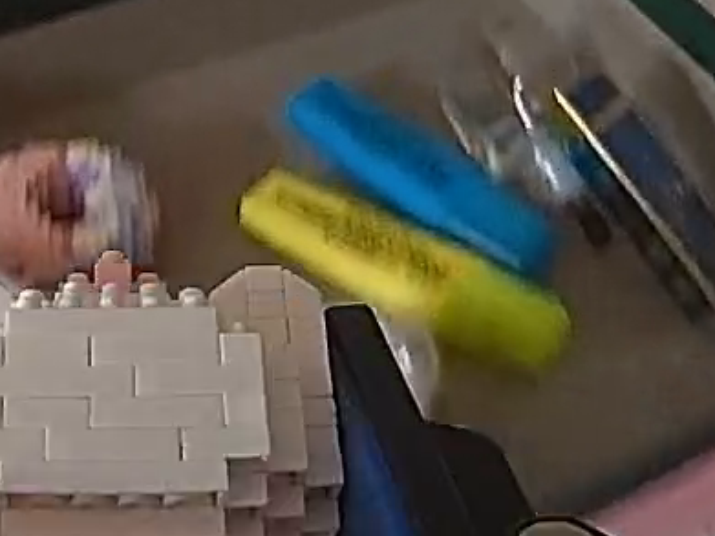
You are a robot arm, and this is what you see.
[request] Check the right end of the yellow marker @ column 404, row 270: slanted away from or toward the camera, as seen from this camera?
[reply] Toward.
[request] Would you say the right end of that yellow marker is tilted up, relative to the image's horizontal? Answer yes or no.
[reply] No.
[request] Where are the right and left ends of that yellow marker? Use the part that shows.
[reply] column 564, row 345 and column 244, row 193
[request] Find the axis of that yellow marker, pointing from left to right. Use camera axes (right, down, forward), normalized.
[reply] (0.82, 0.40, -0.41)
